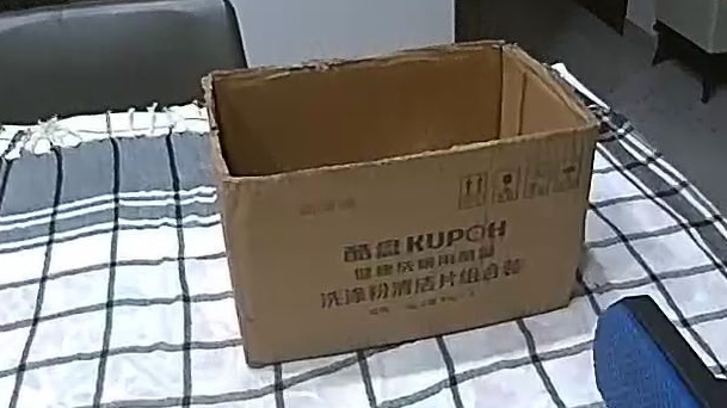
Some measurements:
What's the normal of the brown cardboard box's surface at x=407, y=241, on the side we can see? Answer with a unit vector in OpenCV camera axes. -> [0.22, 0.57, -0.79]
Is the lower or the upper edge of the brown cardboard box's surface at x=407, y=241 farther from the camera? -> the lower edge
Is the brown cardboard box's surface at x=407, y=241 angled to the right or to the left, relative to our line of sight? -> to the right
